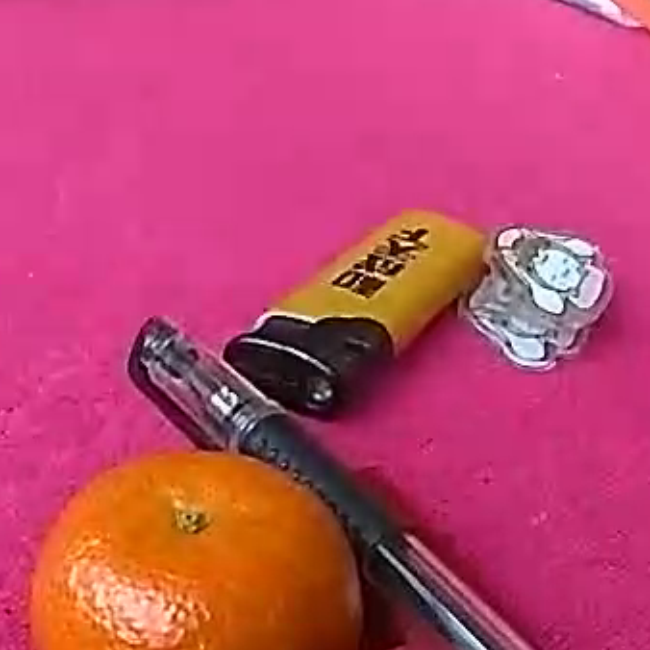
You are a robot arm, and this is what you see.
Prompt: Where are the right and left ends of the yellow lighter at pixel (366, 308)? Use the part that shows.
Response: (477, 220) and (256, 397)

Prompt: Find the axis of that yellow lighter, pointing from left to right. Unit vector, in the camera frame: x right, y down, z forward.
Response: (0.49, -0.39, 0.78)

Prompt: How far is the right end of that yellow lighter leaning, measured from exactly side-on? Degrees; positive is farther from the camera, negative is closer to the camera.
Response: 54

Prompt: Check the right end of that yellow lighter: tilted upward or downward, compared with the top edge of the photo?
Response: up

